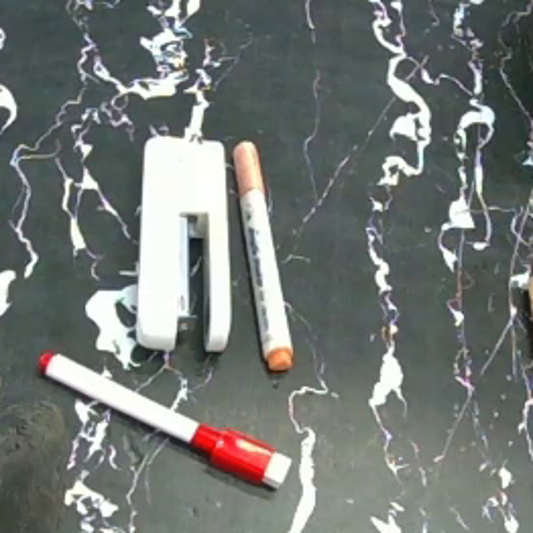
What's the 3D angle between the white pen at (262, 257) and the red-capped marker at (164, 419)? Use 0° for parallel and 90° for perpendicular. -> 57°
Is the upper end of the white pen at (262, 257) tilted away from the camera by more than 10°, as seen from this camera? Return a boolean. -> true
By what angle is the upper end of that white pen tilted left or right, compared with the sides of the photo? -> left by 9°
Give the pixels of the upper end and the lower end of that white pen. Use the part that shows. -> (243, 141) and (281, 371)
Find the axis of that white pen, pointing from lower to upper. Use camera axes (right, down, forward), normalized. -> (-0.14, -0.84, 0.52)
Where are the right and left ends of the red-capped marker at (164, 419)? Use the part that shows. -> (284, 476) and (40, 359)
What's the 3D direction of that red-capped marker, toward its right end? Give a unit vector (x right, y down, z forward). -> (0.90, 0.42, -0.13)
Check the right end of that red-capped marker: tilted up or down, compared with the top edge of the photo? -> down
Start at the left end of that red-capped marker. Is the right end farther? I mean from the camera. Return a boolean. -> false
